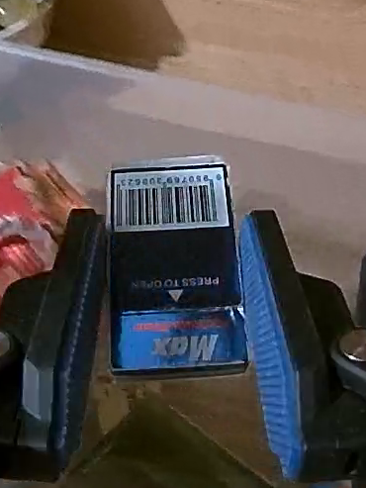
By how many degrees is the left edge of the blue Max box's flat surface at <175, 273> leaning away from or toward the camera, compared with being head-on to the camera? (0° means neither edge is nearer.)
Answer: 2 degrees away
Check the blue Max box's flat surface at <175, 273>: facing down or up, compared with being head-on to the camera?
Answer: Up
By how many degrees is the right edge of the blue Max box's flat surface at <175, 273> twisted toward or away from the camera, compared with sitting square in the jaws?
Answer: 3 degrees toward
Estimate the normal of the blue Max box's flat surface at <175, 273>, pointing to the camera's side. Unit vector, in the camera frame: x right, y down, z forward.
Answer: (-0.02, -0.39, -0.92)
